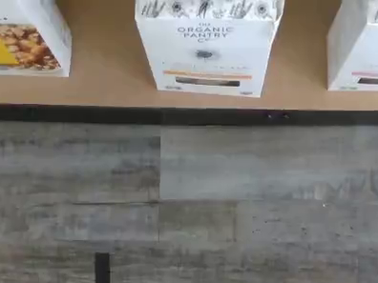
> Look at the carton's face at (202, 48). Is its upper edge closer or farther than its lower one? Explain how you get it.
Normal (right, down, forward): [-0.07, 0.96, -0.26]
Result: closer
